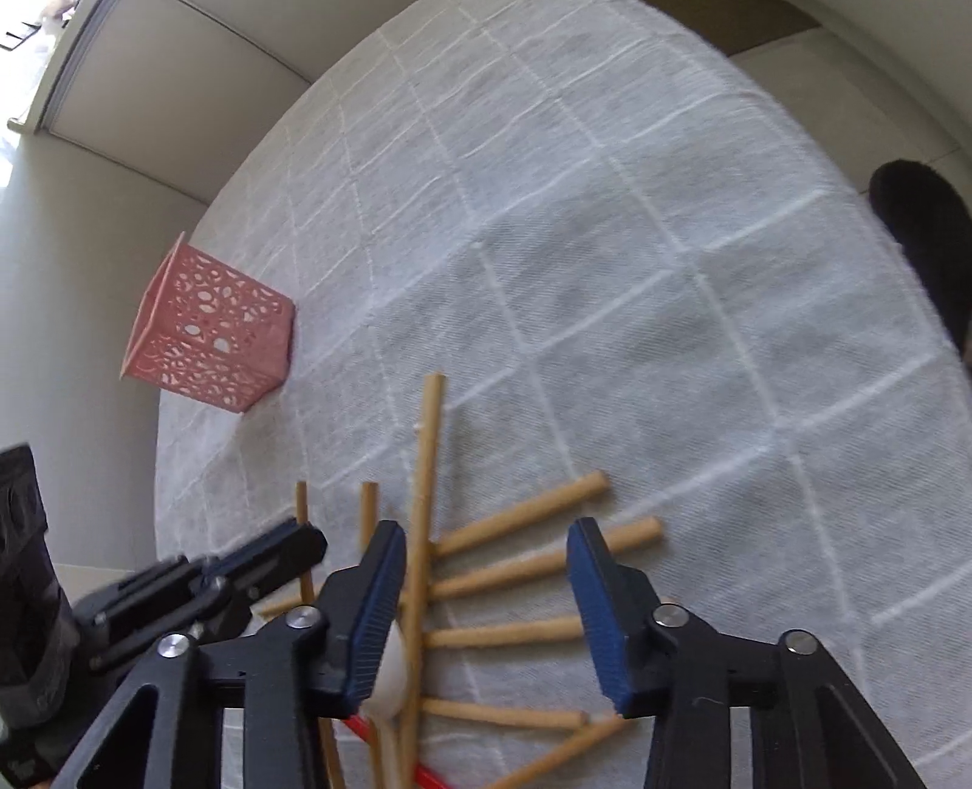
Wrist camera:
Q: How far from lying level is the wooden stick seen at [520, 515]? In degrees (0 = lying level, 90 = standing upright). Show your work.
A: Ends: left [431, 550]; right [607, 477]
Axis, right to left (right, down, forward): (-0.80, 0.46, 0.40)
Up: (-0.55, -0.21, -0.81)
Result: 1°
